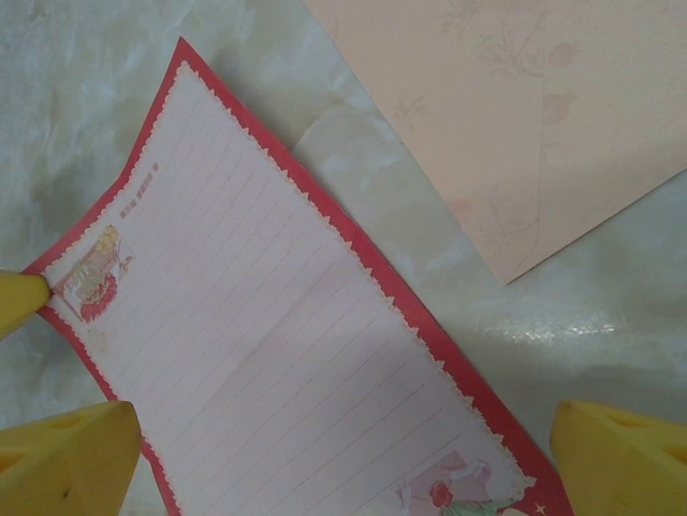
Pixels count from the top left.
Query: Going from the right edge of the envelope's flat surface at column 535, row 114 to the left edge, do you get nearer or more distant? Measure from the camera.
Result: More distant
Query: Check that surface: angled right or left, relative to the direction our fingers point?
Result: Left
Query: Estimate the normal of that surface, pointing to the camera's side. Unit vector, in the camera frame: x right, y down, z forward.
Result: (-0.56, -0.05, -0.82)
